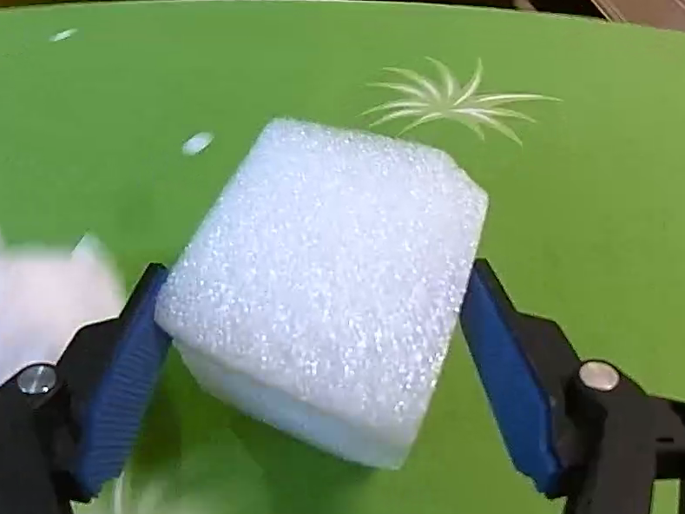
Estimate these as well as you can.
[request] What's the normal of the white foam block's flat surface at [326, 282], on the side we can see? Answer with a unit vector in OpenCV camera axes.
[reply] x=-0.02, y=-0.49, z=-0.87
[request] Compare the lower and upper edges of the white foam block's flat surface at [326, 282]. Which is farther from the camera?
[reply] the upper edge
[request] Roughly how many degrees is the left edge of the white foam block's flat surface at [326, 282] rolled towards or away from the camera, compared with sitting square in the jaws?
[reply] 3° away from the camera
